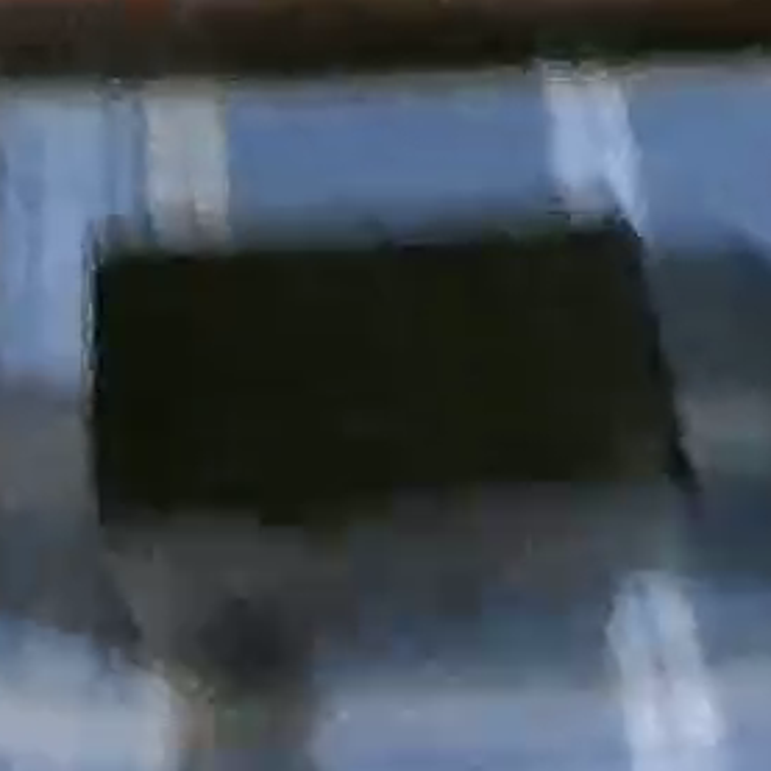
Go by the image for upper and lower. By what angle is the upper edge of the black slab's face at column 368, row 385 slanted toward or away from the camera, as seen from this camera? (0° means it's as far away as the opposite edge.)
away by 23°
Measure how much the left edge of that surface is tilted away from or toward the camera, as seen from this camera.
toward by 2°
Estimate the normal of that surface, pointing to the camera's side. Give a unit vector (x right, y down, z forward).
[0.04, -0.39, -0.92]
